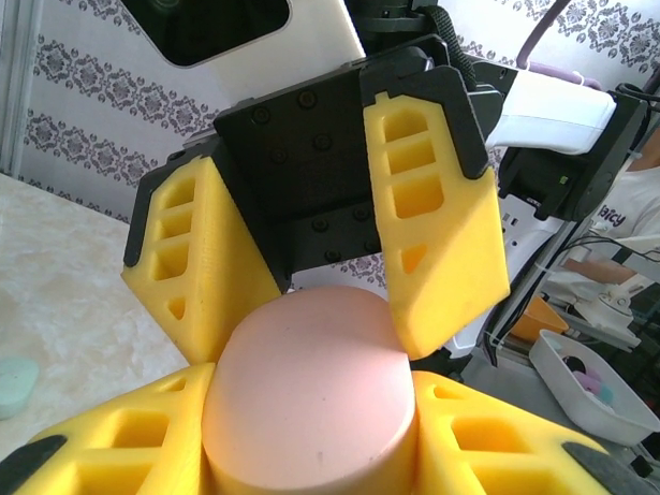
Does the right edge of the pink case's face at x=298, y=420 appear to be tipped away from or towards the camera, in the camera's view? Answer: towards the camera
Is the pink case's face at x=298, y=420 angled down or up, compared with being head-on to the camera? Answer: up
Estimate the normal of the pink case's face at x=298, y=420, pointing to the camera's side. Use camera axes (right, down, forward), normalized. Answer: x=-0.07, y=-0.86, z=-0.50
